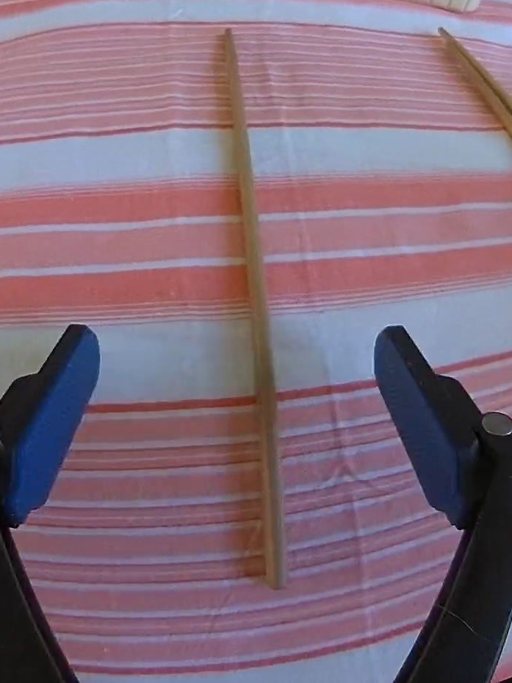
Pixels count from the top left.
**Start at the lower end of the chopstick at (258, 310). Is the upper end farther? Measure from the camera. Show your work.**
Ends: upper (230, 28); lower (281, 588)
Axis, lower to upper (right, down, forward): (-0.08, -0.94, 0.32)
Result: yep

